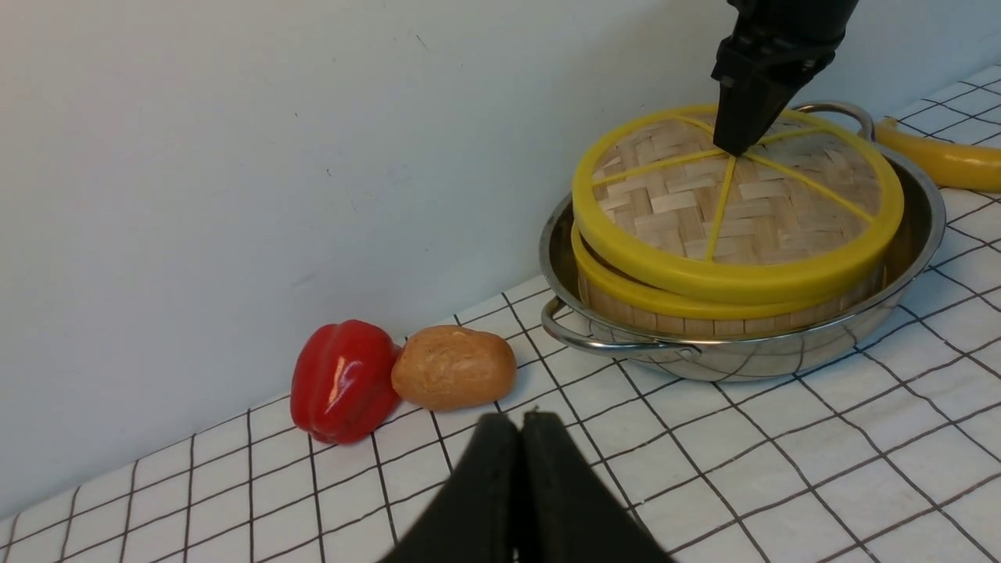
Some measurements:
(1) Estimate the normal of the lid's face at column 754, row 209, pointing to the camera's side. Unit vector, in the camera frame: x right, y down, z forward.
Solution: (-0.18, -0.70, -0.69)
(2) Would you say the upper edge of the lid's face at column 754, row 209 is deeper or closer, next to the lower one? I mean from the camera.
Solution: Deeper.
